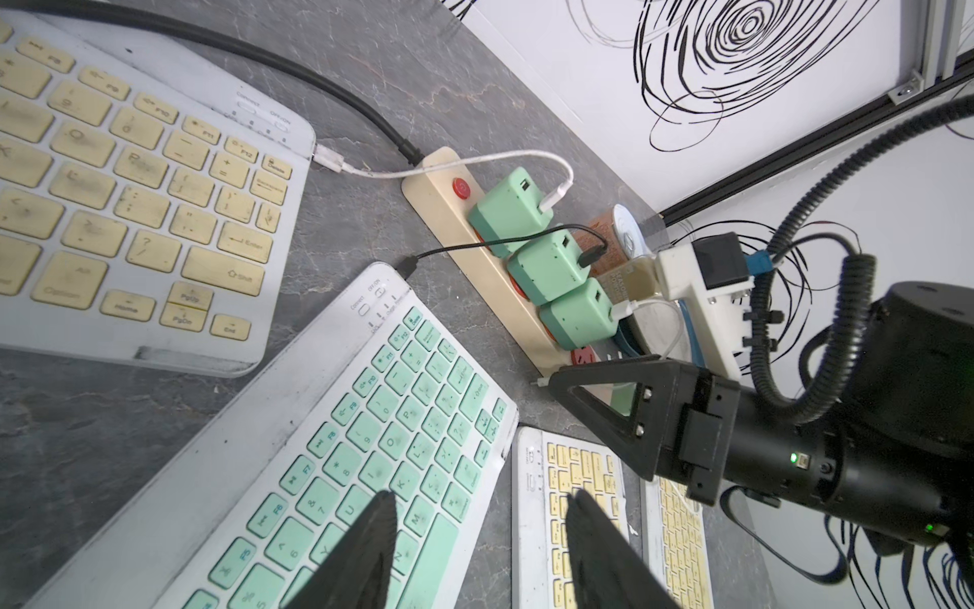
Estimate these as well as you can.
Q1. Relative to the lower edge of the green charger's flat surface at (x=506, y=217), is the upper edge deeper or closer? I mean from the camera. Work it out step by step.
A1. Normal (right, down, forward): [-0.34, 0.57, -0.75]
Result: closer

